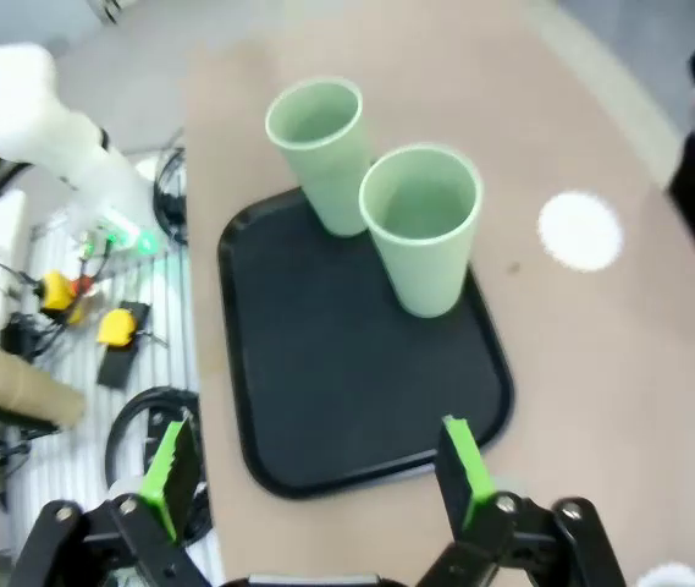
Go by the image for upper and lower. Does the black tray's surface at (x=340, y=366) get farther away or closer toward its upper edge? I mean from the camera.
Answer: farther away
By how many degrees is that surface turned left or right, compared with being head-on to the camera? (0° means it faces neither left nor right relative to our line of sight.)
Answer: 13° left
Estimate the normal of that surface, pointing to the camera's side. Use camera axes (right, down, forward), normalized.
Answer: (-0.20, -0.41, -0.89)
